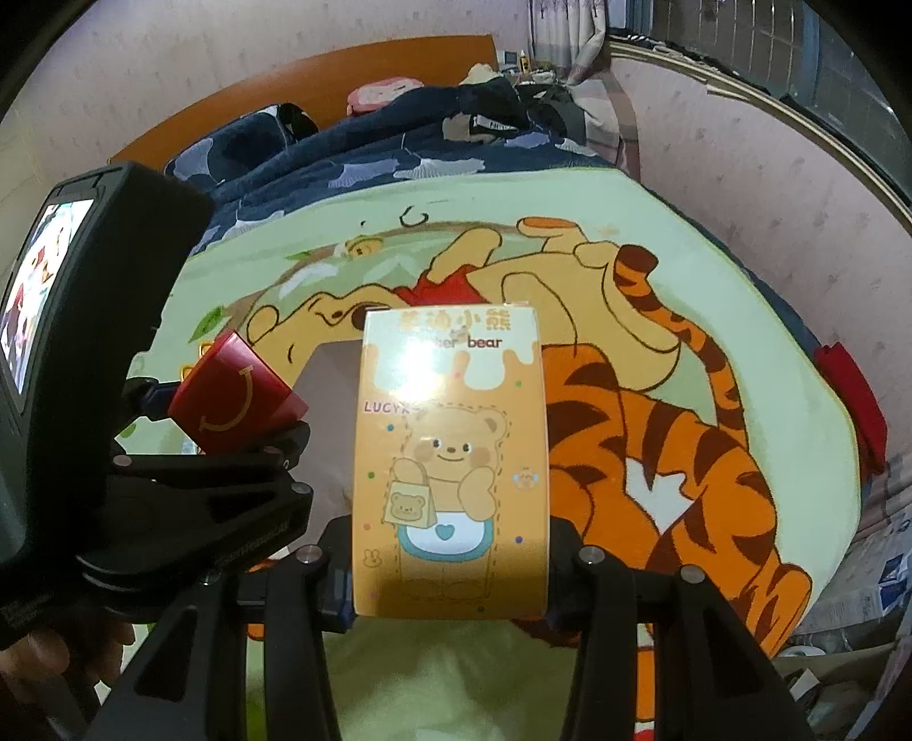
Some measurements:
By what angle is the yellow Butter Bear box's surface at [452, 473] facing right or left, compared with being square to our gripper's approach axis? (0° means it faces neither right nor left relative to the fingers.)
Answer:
Left by 2 deg.
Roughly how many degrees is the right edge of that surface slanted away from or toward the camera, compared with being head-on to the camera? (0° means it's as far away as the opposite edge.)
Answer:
Toward the camera by 1 deg.
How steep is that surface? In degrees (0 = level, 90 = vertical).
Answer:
16 deg.
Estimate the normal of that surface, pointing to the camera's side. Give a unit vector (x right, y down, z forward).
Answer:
(-0.01, -0.33, -0.94)
